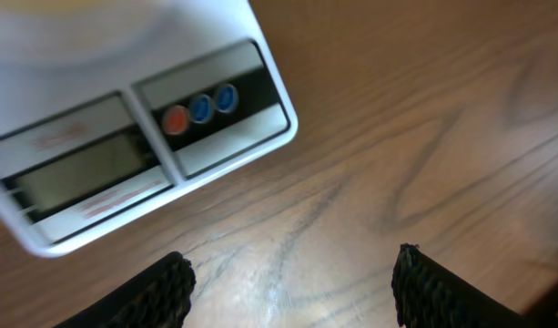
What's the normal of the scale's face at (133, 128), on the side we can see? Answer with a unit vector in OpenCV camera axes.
[0.27, 0.14, -0.95]
